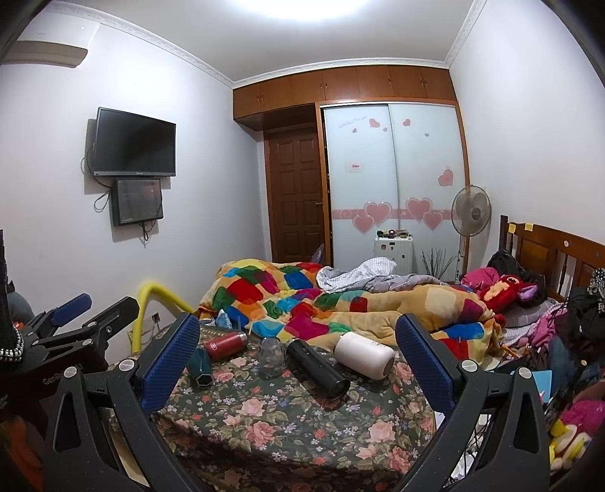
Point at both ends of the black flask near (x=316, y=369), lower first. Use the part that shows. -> (x=343, y=395) and (x=290, y=341)
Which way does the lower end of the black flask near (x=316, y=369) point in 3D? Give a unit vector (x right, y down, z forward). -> (0.49, 0.18, -0.85)
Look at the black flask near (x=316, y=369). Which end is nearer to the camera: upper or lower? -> the lower end
